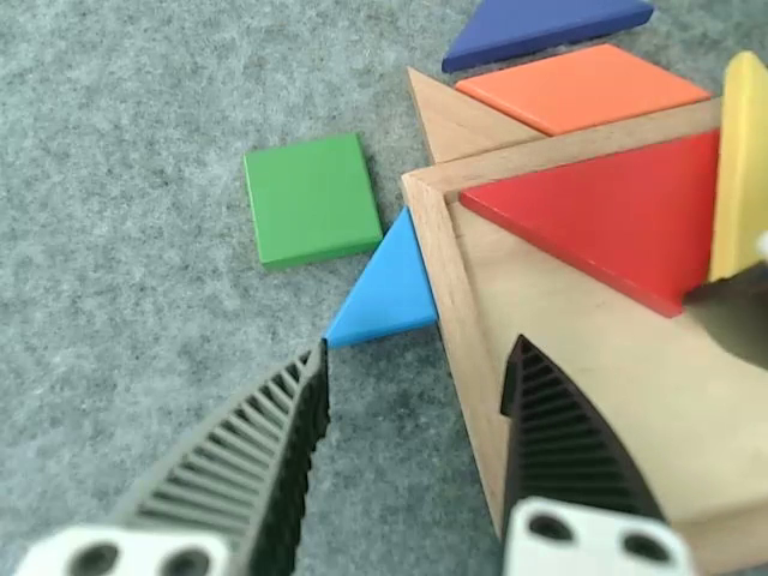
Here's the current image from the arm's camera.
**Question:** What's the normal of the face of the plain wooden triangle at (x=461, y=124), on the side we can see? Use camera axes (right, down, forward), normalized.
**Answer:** (0.08, -0.29, -0.95)

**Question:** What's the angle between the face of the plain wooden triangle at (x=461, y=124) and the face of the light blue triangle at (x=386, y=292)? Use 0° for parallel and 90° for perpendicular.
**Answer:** 3 degrees

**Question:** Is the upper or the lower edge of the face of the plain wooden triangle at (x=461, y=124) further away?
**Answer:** The upper edge

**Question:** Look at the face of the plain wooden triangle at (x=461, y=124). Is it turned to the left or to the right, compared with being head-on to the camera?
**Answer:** To the right

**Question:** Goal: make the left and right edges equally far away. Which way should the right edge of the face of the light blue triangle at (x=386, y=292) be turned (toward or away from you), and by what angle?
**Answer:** Turn it 4 degrees toward me

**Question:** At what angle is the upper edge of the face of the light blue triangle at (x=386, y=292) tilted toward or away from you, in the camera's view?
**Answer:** 14 degrees away from me

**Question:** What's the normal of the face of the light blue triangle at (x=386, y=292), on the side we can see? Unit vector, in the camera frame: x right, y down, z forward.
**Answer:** (0.05, -0.24, -0.97)

